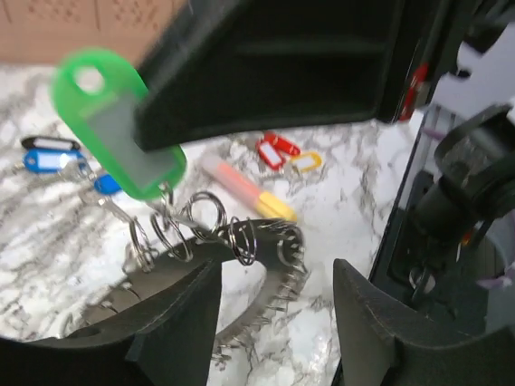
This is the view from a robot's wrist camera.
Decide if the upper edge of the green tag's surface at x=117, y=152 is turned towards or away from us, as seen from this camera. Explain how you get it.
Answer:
Normal (right, down, forward): [0.59, 0.53, -0.61]
Result: Towards.
